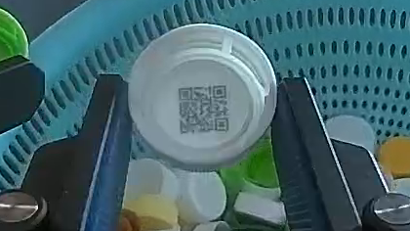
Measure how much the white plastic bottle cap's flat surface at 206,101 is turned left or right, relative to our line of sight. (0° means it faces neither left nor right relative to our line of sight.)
6° right.
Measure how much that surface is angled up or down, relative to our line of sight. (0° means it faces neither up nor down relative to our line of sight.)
22° up.
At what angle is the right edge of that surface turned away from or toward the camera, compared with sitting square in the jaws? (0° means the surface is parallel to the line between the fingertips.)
4° away.
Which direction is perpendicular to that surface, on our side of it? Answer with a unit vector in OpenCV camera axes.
(0.09, -0.35, -0.93)
